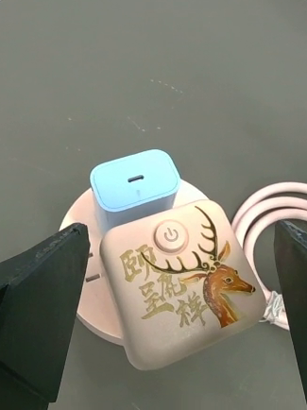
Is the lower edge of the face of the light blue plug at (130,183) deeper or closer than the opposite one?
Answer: closer
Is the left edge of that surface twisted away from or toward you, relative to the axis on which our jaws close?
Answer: toward me
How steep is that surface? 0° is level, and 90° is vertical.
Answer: 1 degree
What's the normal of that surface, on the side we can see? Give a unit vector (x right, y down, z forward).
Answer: [0.09, -0.41, -0.91]
